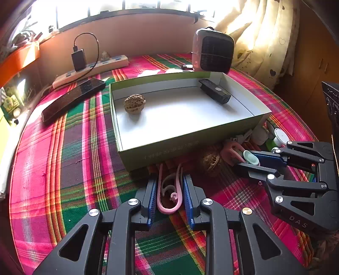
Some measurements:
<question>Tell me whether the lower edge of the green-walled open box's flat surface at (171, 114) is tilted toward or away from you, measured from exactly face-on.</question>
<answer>toward me</answer>
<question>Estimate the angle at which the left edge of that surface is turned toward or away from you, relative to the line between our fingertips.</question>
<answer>3 degrees toward me</answer>
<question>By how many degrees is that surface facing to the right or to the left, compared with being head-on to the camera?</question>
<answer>7 degrees to the right</answer>
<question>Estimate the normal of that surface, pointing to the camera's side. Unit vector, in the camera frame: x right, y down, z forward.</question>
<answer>(0.07, -0.64, -0.76)</answer>
